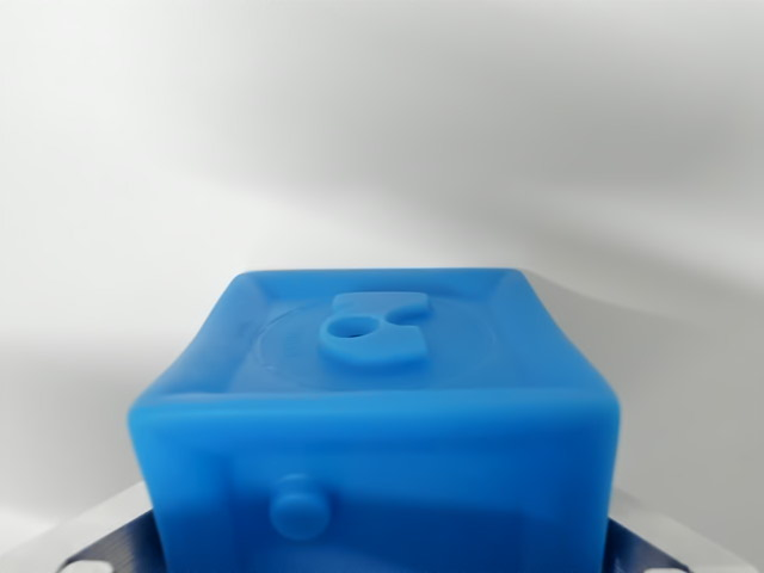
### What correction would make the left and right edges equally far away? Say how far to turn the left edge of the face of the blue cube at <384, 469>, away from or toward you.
0 deg

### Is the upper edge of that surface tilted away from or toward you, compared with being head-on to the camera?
Toward me

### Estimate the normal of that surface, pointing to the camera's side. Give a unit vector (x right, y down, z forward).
[0.00, 0.40, -0.92]

